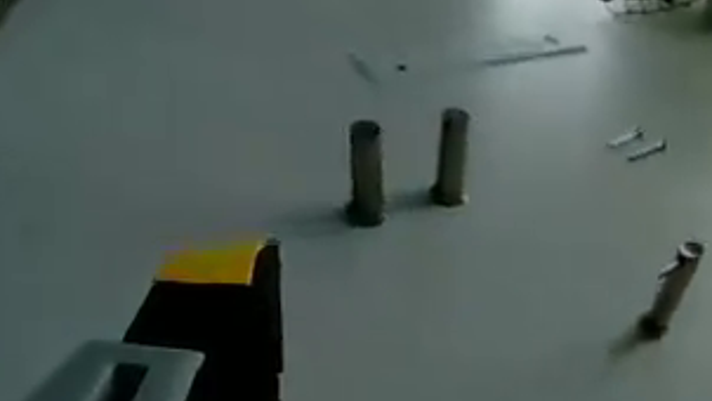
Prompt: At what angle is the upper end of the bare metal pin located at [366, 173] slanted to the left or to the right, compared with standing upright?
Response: Left by 1°

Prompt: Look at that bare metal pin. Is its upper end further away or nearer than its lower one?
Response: Nearer

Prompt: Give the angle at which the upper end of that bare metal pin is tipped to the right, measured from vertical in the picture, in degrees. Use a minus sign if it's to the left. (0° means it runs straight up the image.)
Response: -1

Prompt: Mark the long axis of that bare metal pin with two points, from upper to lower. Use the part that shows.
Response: [365, 121] and [368, 225]

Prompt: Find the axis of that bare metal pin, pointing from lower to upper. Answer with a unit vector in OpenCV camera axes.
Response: (-0.02, -0.78, -0.63)

